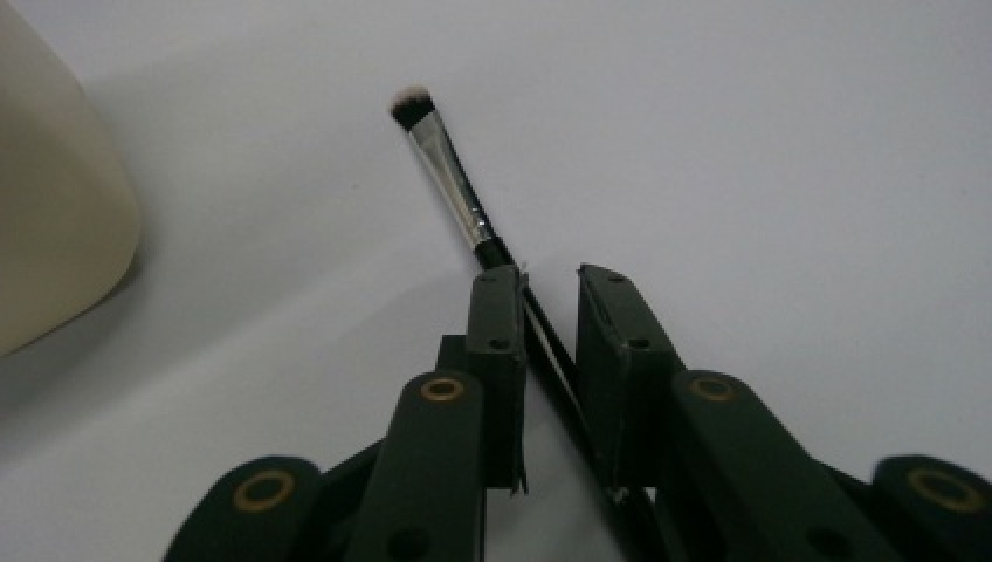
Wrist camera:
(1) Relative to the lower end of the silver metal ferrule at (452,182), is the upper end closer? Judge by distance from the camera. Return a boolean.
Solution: False
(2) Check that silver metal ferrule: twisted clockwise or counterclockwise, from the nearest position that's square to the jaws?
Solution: CCW
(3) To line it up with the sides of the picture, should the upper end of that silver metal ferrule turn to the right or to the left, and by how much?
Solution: Turn it 27 degrees right
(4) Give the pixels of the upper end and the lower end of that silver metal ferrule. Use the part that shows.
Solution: (420,118) and (483,242)
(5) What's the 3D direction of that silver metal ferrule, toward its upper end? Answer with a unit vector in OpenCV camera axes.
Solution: x=-0.42, y=-0.83, z=0.37
